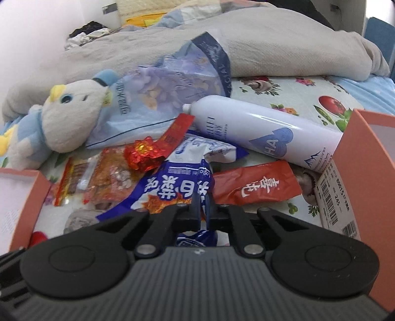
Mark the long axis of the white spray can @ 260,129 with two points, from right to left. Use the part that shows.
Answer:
335,157 and 183,106
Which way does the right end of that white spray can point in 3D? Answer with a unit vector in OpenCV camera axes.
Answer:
x=0.86, y=0.35, z=-0.37
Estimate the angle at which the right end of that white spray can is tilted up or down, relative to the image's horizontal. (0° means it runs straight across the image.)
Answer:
18 degrees down
